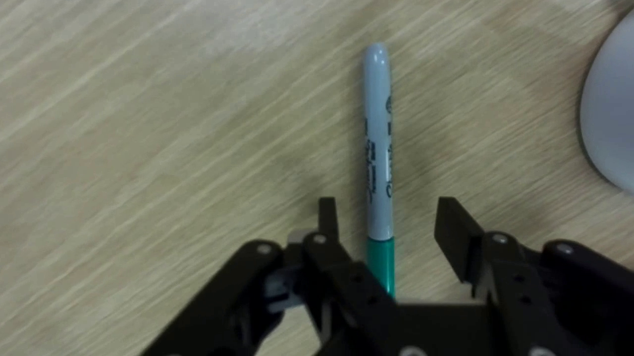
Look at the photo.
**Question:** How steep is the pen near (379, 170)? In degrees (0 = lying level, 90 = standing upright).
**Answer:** 3 deg.

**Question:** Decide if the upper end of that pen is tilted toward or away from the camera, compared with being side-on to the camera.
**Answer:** Toward the camera.

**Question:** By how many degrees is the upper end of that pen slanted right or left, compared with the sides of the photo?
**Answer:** Left by 1 deg.

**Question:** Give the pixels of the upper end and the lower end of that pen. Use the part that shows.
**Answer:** (376, 43) and (381, 296)

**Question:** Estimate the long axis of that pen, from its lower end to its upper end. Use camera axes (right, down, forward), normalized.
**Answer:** x=-0.07, y=-0.96, z=-0.27

